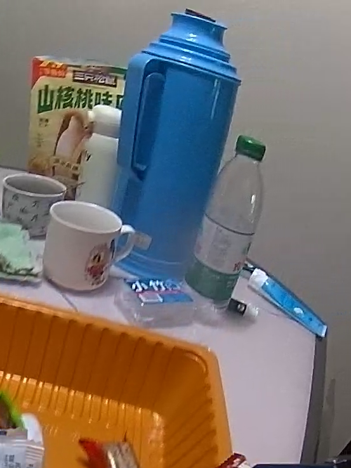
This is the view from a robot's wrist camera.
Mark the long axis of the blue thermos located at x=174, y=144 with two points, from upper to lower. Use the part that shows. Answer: x=186, y=9 and x=151, y=280
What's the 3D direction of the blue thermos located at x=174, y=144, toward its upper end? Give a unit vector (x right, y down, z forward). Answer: (0.21, -0.93, -0.31)
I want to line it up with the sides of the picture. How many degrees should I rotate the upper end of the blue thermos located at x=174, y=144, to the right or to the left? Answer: Turn it to the left by 7°
